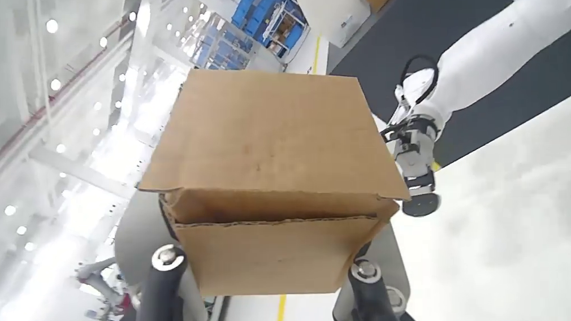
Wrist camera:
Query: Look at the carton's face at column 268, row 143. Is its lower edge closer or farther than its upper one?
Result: Closer.
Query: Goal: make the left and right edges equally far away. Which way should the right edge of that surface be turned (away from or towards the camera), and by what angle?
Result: Turn it 4 deg towards the camera.
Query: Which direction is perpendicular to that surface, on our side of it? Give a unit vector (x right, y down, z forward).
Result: x=0.08, y=-0.75, z=-0.66
